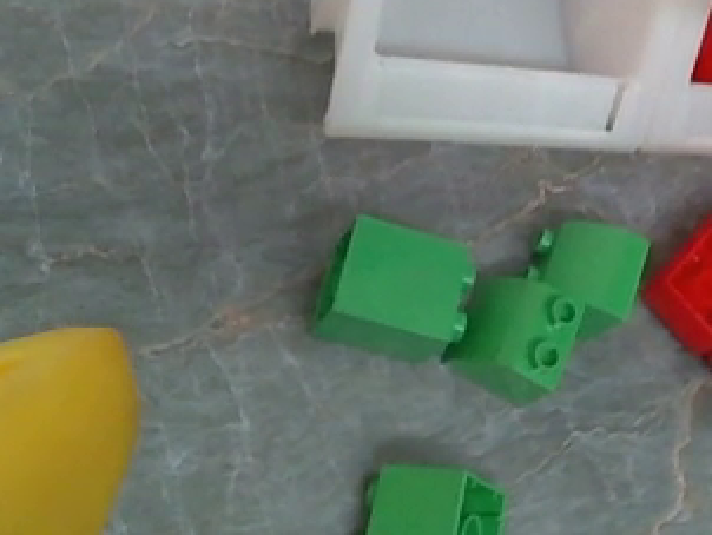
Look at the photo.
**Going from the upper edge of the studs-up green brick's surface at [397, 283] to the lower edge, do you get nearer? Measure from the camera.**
yes

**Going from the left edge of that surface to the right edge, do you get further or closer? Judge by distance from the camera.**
further

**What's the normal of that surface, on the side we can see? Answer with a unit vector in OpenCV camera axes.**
(0.22, -0.25, -0.94)

